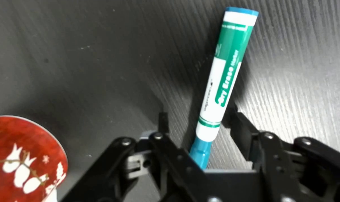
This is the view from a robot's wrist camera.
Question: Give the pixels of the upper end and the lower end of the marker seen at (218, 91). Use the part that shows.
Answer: (242, 8) and (195, 166)

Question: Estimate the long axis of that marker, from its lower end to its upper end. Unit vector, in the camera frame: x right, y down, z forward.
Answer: [0.16, -0.89, -0.44]

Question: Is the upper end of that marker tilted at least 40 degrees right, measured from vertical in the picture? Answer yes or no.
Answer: No.

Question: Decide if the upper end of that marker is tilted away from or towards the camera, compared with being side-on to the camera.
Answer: Towards.

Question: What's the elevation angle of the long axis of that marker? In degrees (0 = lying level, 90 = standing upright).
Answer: 2 degrees.

